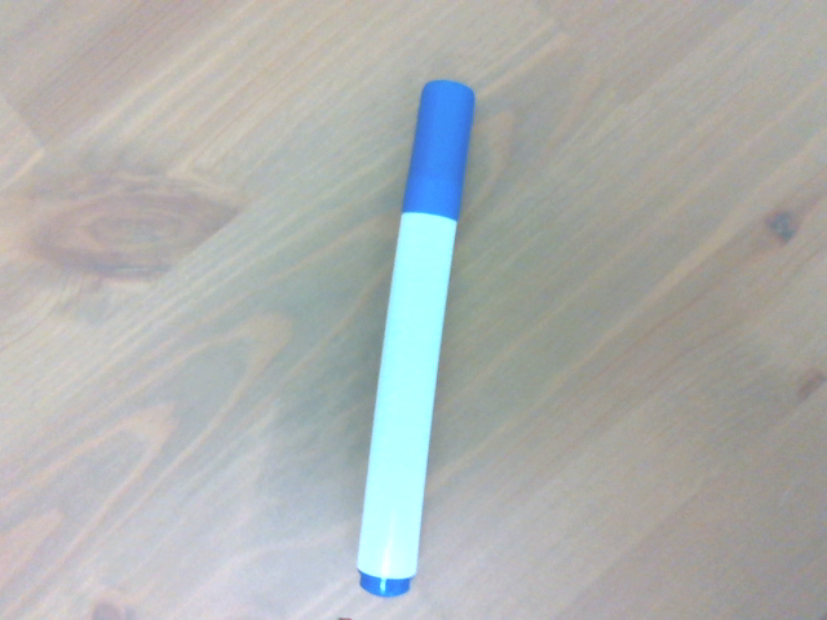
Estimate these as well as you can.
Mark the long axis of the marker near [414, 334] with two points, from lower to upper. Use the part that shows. [379, 595] and [447, 81]
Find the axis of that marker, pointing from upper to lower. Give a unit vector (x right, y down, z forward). (-0.13, 0.99, -0.07)
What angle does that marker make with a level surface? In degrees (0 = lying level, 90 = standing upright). 1°
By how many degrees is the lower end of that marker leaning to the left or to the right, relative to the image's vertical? left by 8°
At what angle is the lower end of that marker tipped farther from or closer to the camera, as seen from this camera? closer by 2°
